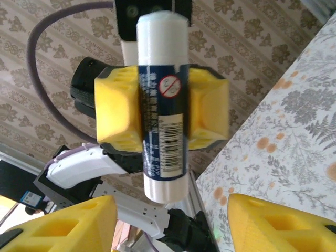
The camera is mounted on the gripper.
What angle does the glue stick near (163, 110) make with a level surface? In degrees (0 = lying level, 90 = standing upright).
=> 34 deg
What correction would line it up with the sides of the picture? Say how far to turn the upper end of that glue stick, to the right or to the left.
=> 0 deg
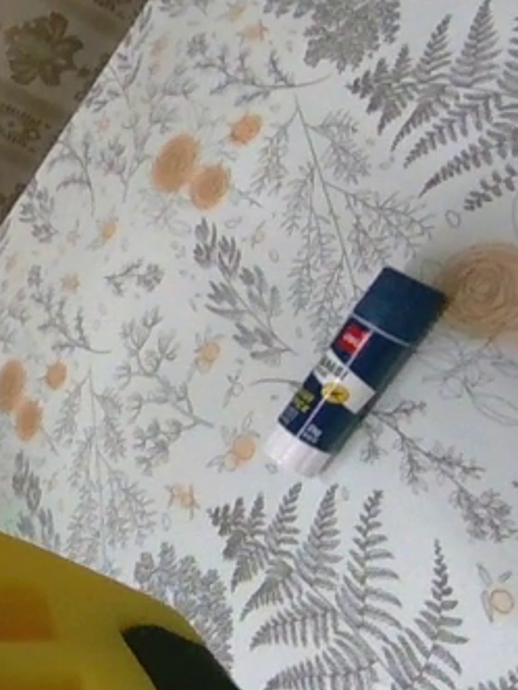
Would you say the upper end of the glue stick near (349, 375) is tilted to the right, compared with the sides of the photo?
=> Yes
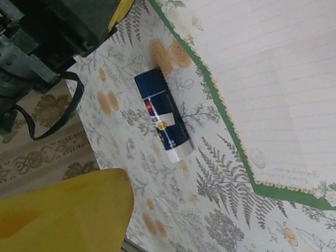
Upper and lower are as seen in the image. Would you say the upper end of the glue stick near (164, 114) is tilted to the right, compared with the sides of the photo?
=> No
